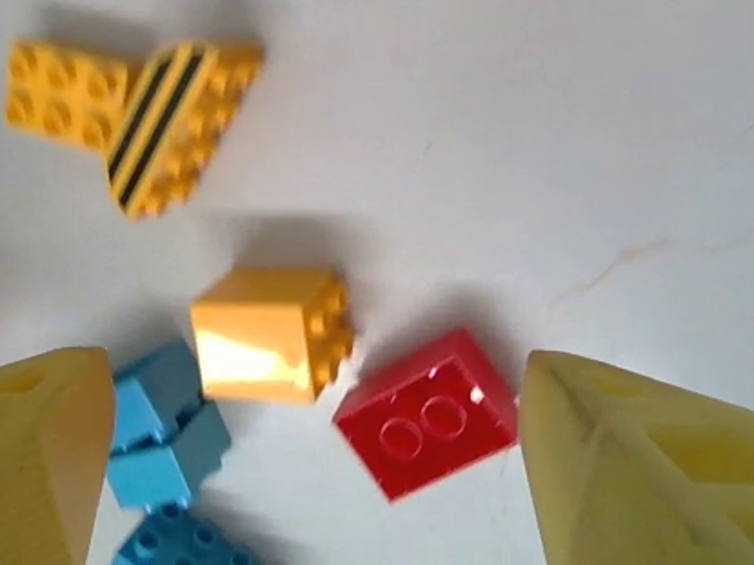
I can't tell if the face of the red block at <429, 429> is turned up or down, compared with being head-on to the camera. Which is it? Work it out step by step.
Normal (right, down, forward): (-0.28, 0.32, -0.91)
Result: down
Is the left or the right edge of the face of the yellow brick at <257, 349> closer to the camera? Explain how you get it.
Normal (right, down, forward): (-0.26, 0.34, -0.90)
Result: the right edge
